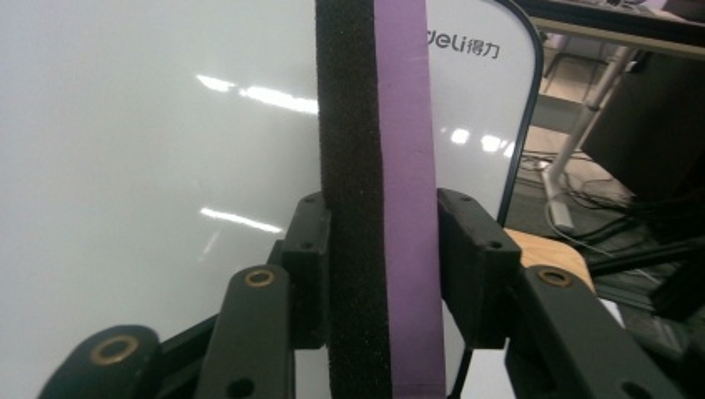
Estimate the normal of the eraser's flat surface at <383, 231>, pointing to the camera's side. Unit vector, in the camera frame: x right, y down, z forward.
x=-0.06, y=0.01, z=-1.00
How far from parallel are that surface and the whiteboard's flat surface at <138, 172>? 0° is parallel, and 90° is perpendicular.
4 degrees
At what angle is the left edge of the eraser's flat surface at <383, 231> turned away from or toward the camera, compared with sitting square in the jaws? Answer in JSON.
{"direction": "away", "degrees": 4}
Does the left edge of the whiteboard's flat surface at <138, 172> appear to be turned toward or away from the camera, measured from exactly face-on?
away
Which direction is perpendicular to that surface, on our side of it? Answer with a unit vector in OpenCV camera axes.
x=-0.09, y=-0.06, z=-0.99
